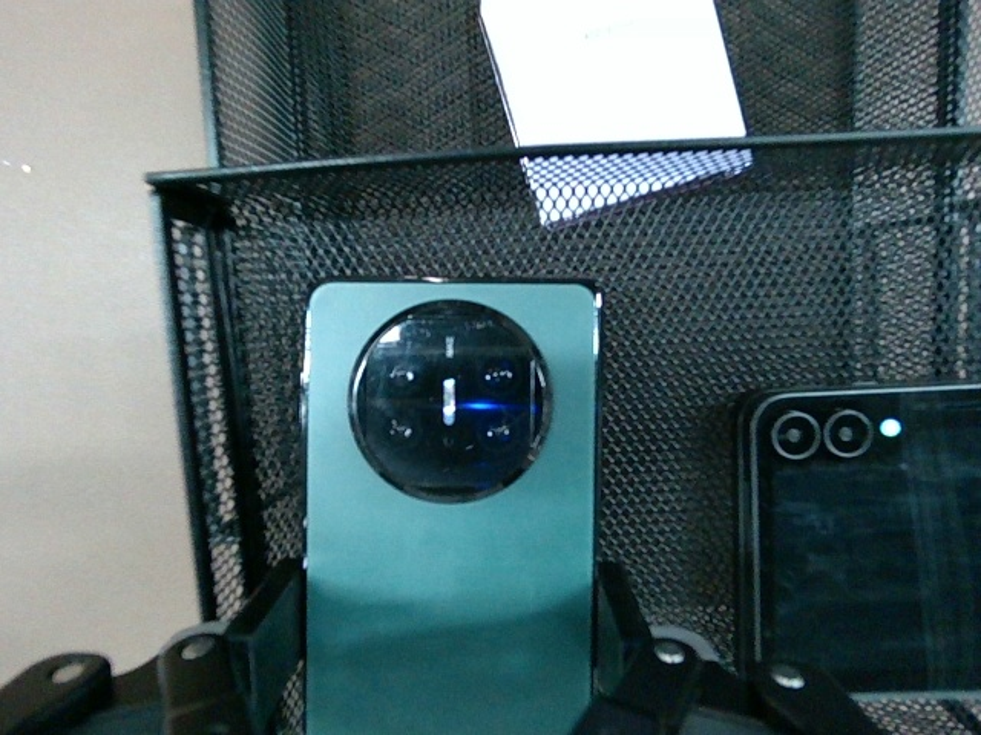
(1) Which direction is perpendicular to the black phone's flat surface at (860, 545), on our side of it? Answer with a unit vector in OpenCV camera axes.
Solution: x=-0.02, y=0.07, z=-1.00
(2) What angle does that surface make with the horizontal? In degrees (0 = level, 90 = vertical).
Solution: 1 deg
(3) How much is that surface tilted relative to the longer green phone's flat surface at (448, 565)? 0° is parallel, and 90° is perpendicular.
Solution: 3 deg
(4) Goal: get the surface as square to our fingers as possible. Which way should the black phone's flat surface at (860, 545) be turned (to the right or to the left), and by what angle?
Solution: Turn it right by 1 deg
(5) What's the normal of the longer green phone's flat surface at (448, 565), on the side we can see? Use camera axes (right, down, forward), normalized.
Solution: x=0.00, y=0.01, z=-1.00
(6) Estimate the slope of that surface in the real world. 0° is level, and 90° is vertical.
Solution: 4 deg
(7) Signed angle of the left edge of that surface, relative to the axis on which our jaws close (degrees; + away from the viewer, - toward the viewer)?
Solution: 0
